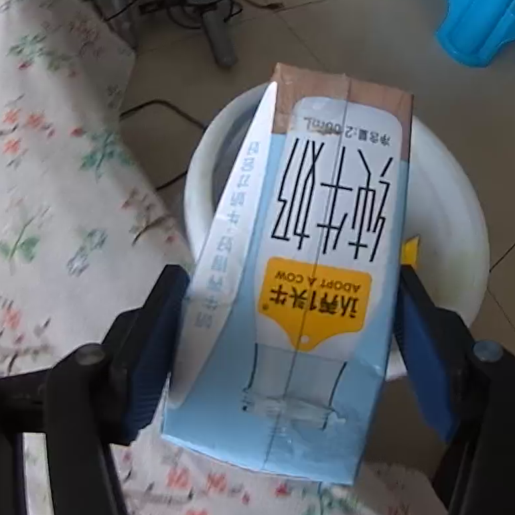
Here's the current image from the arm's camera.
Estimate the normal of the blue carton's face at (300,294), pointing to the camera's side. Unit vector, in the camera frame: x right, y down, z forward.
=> [-0.04, -0.18, -0.98]
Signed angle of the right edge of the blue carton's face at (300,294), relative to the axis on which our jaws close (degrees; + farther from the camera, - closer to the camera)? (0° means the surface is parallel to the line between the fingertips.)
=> 1
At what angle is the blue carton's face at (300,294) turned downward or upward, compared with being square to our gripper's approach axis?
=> up by 38°
